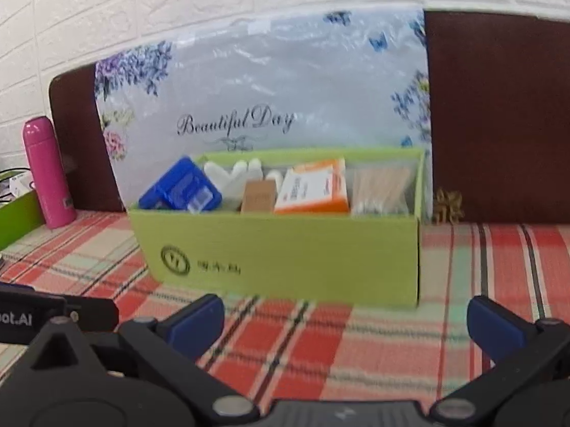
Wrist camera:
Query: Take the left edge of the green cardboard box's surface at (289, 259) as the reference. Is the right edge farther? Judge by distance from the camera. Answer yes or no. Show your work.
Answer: Normal (right, down, forward): x=-0.34, y=0.49, z=-0.80
Result: No.
